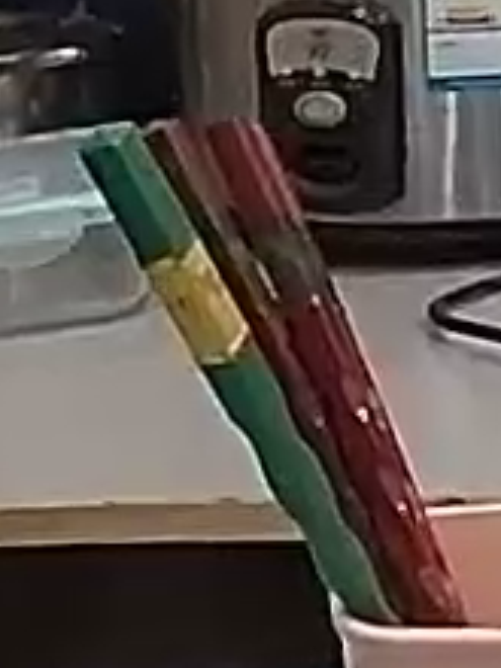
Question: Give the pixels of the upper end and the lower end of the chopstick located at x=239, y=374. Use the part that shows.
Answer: x=101, y=127 and x=374, y=625

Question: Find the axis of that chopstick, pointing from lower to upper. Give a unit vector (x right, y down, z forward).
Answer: [-0.41, -0.78, -0.48]

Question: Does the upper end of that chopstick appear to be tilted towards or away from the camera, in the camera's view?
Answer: towards the camera

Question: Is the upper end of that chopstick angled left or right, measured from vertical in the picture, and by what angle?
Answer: left by 29 degrees

